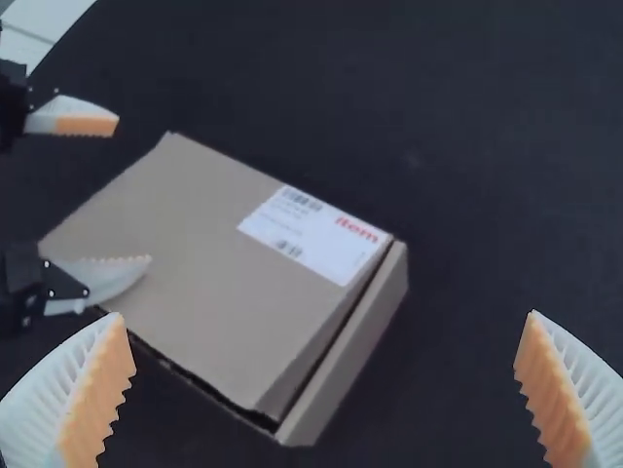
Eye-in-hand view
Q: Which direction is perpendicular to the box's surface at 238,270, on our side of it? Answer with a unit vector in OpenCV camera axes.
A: (-0.19, -0.41, -0.89)
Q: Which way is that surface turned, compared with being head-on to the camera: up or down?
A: up
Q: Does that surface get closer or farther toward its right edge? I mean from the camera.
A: closer
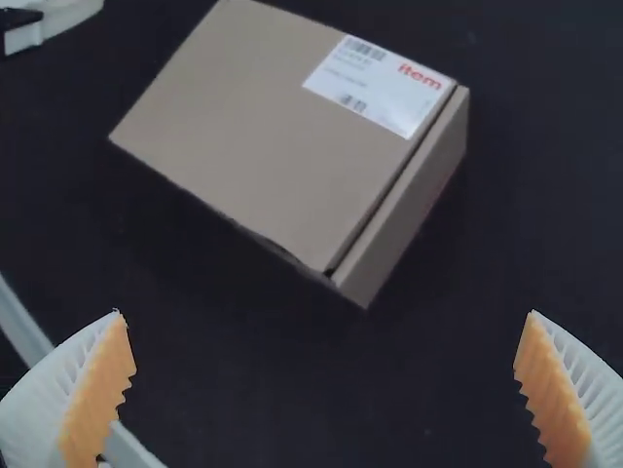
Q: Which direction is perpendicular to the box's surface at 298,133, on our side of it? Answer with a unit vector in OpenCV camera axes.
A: (-0.25, -0.29, -0.92)
